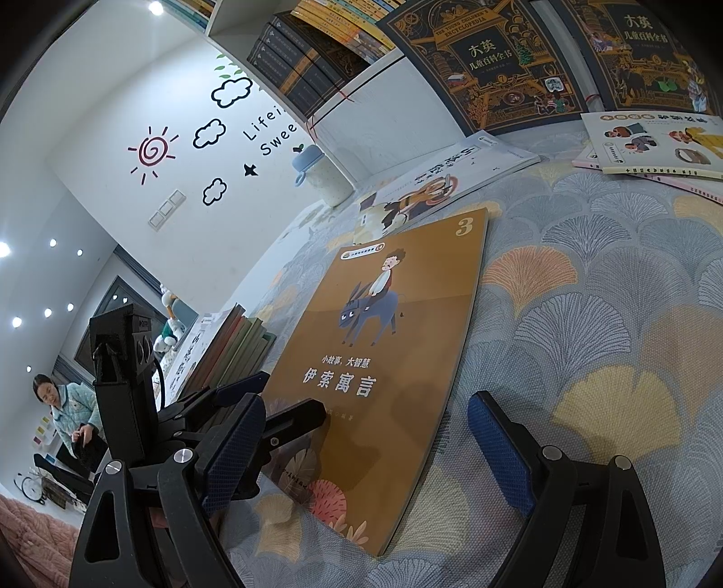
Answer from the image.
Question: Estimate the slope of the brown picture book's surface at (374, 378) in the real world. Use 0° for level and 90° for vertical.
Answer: 2°

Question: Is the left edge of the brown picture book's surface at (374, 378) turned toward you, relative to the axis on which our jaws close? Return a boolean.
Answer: false

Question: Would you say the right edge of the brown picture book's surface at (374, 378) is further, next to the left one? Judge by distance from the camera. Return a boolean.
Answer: false

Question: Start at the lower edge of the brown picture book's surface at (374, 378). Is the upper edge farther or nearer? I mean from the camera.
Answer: farther

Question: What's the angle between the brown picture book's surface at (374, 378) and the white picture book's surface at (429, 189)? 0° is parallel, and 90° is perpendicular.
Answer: 3°

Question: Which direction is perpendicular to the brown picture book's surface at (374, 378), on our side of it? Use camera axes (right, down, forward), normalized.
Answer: x=-0.61, y=-0.62, z=-0.50

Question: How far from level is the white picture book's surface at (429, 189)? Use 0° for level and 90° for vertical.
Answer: 2°

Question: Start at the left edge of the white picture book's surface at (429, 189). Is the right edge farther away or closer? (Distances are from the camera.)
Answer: closer

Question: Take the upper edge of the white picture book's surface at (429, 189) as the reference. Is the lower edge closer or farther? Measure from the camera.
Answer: closer

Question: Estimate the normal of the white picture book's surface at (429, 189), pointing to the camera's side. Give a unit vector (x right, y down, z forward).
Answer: x=-0.58, y=-0.66, z=-0.47

